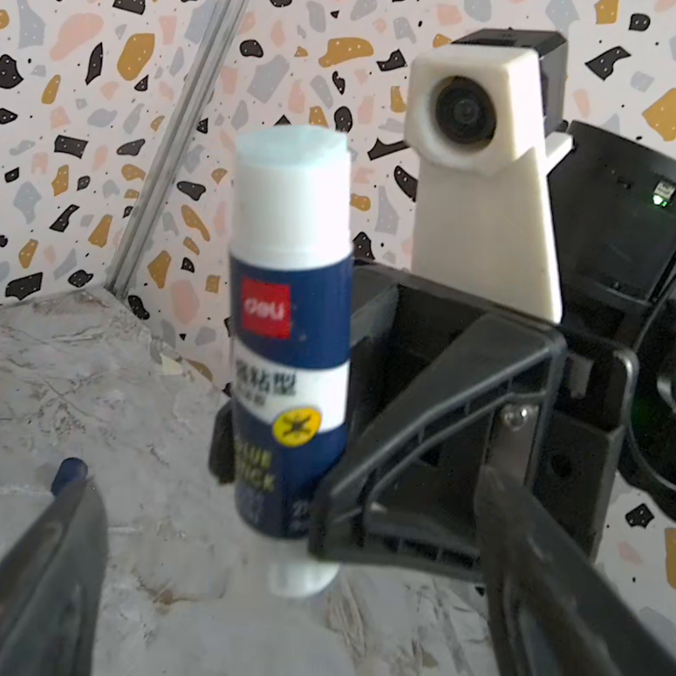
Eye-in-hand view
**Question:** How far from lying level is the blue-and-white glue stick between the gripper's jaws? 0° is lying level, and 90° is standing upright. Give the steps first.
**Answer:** Ends: upper (x=294, y=126); lower (x=278, y=597)
Axis, lower to upper (right, down, forward): [0.06, -0.88, -0.47]
Up: [0.45, -0.81, -0.38]
Result: 66°

